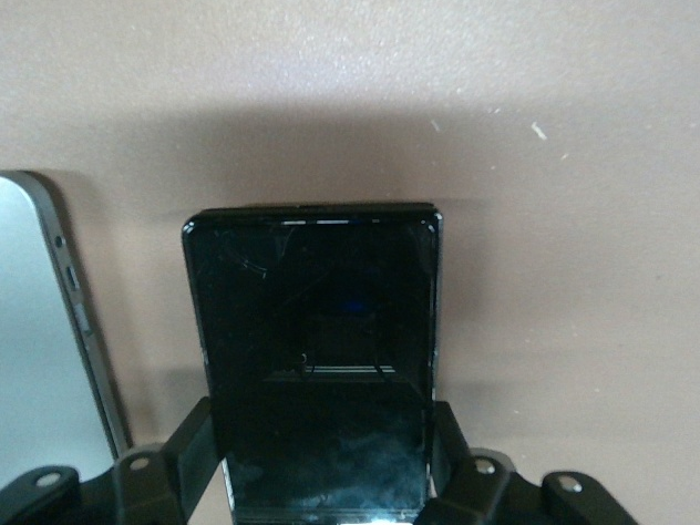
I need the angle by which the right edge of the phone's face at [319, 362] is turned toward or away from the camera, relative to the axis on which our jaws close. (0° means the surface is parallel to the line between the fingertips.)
Toward by 2°
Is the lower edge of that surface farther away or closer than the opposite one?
Farther away
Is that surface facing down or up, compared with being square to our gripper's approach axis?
Down
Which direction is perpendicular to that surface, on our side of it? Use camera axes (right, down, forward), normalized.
(-0.03, 0.29, -0.96)
